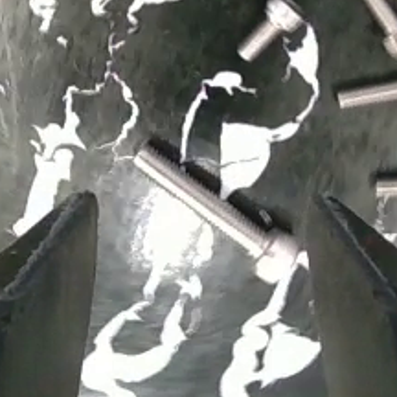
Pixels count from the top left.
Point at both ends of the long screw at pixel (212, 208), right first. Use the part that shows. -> (290, 263) and (136, 154)
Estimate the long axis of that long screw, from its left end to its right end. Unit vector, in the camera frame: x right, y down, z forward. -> [0.80, 0.56, 0.20]
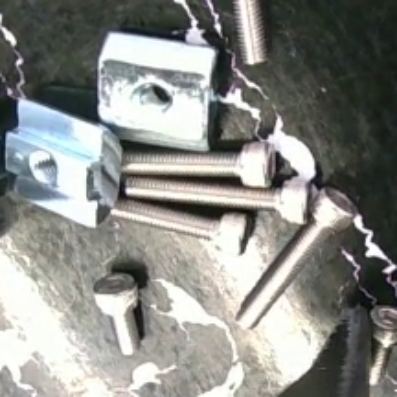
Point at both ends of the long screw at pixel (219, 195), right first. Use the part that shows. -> (310, 203) and (122, 186)
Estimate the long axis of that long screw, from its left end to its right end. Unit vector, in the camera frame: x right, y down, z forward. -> [0.95, 0.09, -0.30]
